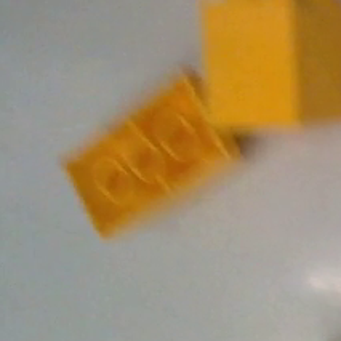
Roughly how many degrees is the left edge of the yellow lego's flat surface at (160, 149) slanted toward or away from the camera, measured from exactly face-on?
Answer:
44° away from the camera
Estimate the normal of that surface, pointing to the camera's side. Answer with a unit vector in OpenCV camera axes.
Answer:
x=-0.68, y=0.15, z=-0.72
